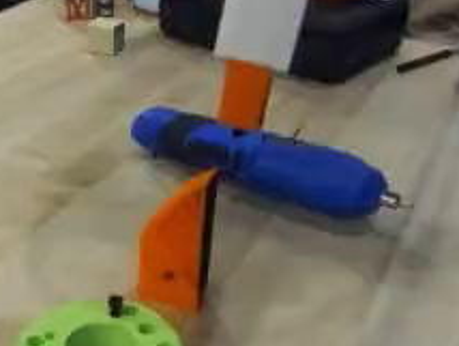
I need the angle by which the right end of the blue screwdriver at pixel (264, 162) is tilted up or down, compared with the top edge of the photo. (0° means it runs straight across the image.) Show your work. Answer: Ends: right (400, 204); left (132, 122)
Result: 17° down
